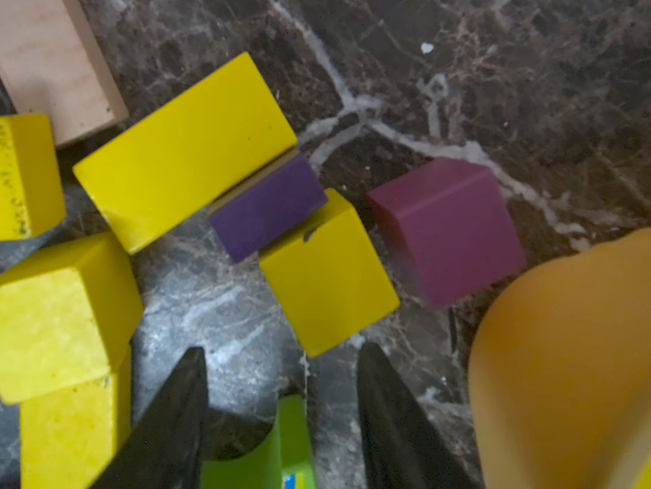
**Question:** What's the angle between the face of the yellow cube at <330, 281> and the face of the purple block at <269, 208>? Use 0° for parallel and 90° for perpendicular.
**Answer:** 2 degrees.

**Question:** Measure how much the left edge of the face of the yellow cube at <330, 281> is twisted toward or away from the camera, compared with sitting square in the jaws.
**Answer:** 4 degrees toward.

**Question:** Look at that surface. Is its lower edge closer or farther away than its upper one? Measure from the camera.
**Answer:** Farther away.

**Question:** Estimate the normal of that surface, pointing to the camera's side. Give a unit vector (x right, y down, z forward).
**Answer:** [0.18, 0.32, -0.93]

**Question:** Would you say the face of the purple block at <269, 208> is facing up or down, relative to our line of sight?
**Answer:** Down.

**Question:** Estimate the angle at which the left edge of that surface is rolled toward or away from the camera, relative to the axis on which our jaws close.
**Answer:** 5 degrees toward.

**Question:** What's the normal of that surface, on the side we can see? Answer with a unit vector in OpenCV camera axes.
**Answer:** [0.19, 0.36, -0.92]

